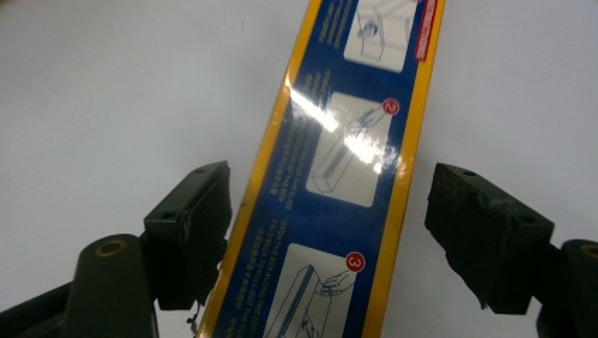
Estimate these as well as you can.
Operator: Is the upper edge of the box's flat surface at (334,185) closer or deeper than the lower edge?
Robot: deeper
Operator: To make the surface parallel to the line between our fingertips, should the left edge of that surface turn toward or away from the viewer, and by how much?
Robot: turn it toward the viewer by 2°
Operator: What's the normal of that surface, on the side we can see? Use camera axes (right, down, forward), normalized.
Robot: x=-0.03, y=-0.25, z=-0.97
